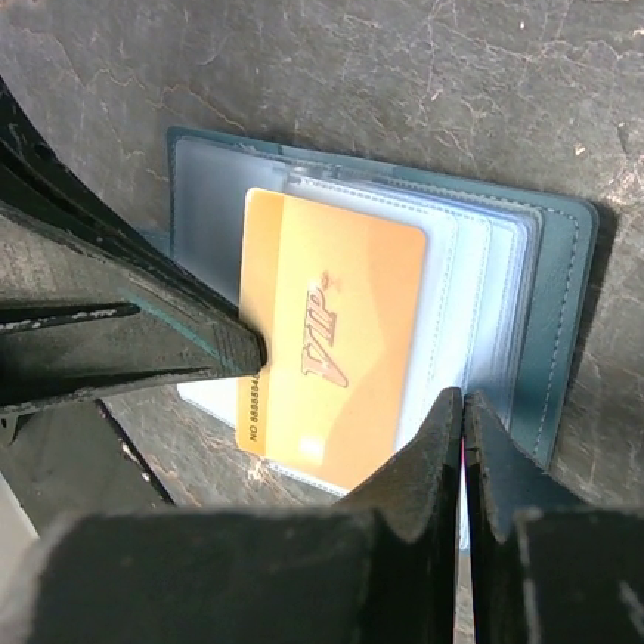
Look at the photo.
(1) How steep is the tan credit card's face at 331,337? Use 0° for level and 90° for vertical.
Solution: 12 deg
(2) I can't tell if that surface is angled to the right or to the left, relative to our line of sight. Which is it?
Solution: left
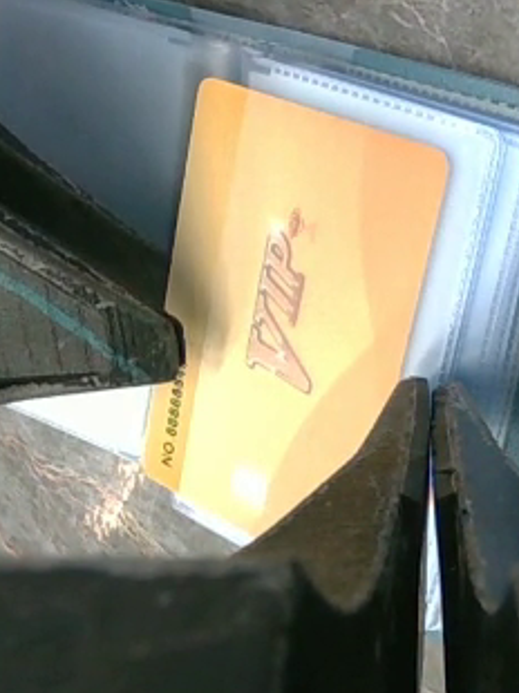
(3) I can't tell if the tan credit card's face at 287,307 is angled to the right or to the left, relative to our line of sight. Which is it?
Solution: left
